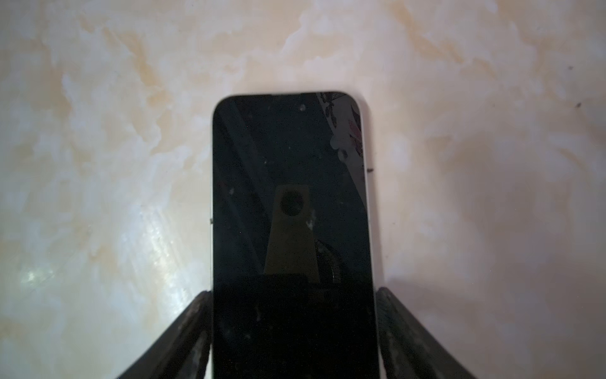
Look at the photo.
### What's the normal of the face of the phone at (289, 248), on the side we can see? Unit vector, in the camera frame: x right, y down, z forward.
[0.04, -0.10, -0.99]

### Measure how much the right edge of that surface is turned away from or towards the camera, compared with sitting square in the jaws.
Towards the camera by 1 degree.

